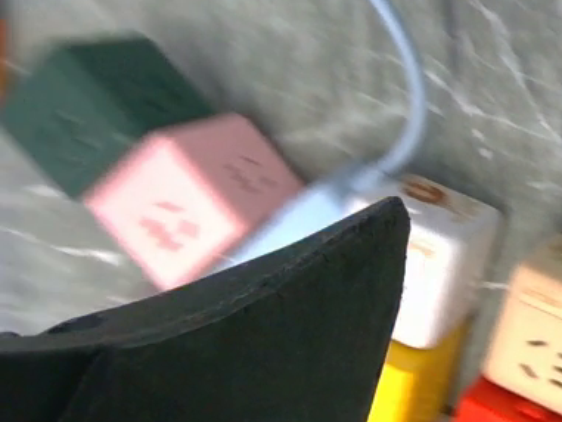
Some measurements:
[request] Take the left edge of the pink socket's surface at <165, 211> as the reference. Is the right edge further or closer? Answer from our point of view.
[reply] Closer.
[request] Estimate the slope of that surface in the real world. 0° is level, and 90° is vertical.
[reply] 10 degrees.
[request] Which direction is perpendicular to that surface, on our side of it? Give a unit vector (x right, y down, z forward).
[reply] (-0.52, 0.25, -0.82)
